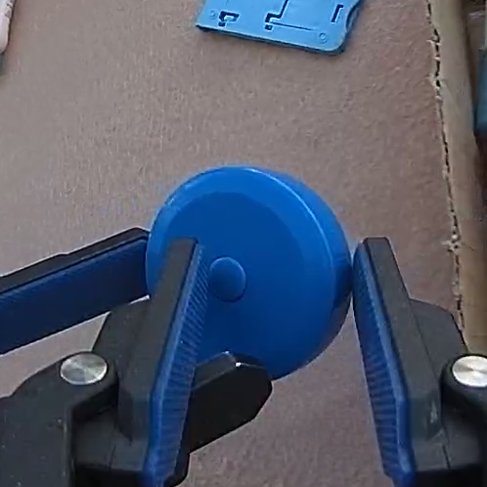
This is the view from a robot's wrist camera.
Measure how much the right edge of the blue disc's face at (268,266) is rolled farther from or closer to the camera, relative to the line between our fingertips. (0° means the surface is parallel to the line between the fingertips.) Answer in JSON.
{"direction": "closer", "degrees": 23}
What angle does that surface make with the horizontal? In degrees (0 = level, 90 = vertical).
16 degrees.
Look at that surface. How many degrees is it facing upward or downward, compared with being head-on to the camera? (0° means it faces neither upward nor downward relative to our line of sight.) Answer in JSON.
{"direction": "down", "degrees": 7}
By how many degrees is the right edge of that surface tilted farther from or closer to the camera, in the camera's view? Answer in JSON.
{"direction": "closer", "degrees": 24}
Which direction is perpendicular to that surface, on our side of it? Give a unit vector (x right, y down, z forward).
[-0.44, 0.08, -0.90]
